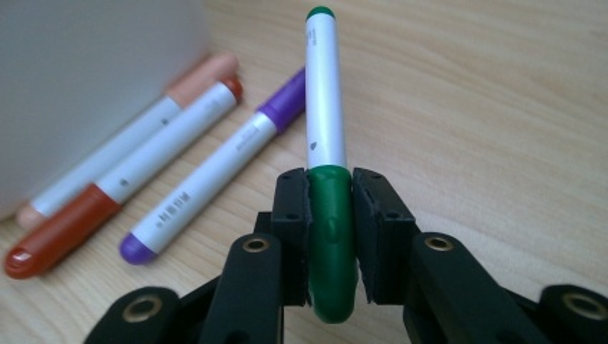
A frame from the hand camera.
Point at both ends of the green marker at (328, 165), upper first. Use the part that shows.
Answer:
(320, 6) and (335, 321)
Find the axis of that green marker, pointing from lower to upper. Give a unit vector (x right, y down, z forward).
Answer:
x=-0.01, y=-0.89, z=0.45
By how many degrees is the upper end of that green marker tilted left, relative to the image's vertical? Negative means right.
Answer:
3
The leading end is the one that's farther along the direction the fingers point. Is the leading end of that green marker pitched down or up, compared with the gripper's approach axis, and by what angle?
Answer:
45° up
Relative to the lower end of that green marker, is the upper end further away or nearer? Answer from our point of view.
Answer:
further away
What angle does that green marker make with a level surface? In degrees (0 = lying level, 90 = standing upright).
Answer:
4°
